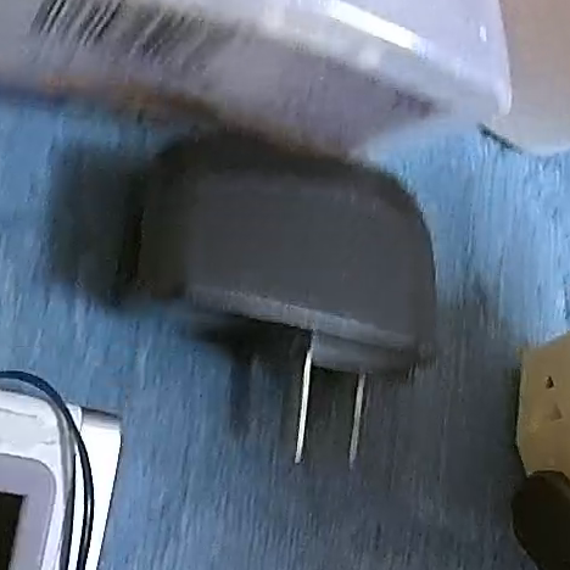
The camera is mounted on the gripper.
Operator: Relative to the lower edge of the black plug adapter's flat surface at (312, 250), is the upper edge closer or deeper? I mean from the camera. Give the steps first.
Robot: Normal (right, down, forward): [0.55, -0.16, -0.82]
Result: Deeper
